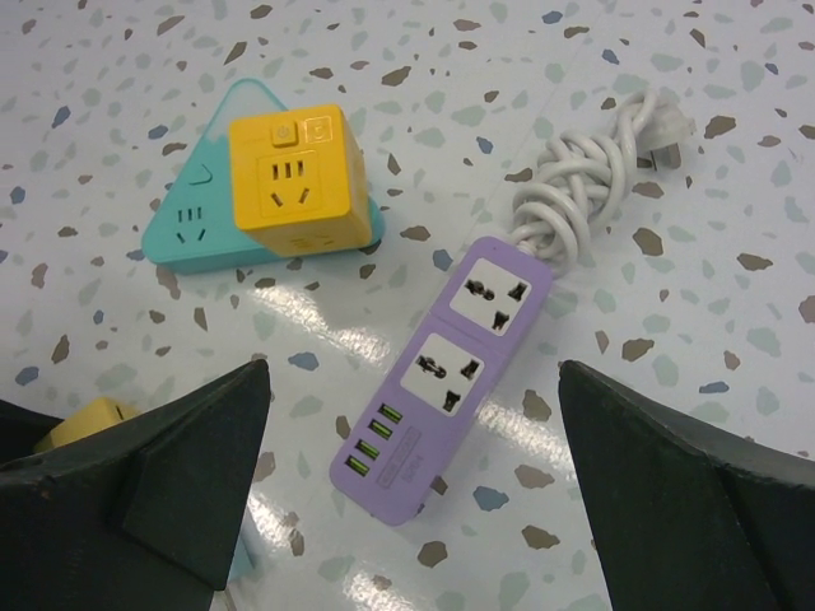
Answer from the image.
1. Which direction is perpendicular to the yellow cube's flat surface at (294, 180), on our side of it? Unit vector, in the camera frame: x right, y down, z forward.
(-0.11, -0.12, -0.99)
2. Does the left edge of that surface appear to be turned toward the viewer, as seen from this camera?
No
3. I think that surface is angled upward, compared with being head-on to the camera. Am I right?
Yes
